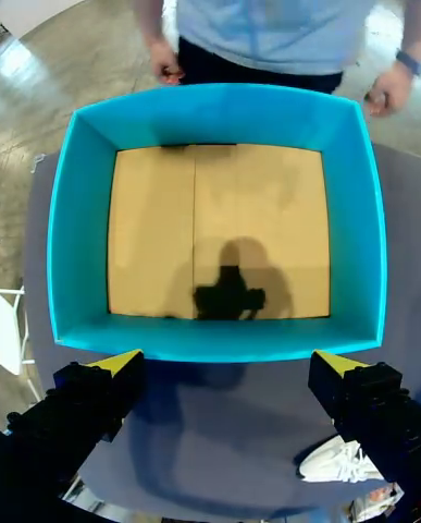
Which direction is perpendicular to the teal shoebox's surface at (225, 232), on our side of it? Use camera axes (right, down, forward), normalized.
[-0.07, -0.02, -1.00]
